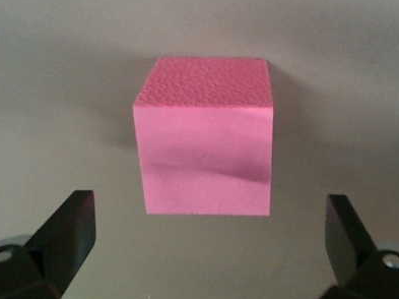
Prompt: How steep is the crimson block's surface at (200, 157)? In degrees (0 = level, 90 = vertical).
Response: 5 degrees

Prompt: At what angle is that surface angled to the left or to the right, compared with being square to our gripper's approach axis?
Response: to the right by 2 degrees

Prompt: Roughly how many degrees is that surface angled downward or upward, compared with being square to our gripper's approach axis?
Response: downward by 14 degrees

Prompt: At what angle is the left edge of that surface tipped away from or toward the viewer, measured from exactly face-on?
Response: away from the viewer by 3 degrees

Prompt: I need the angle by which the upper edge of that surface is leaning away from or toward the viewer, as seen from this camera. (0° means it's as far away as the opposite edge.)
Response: toward the viewer by 32 degrees

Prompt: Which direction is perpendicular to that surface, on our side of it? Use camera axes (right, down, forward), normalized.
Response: (-0.05, 0.52, -0.85)

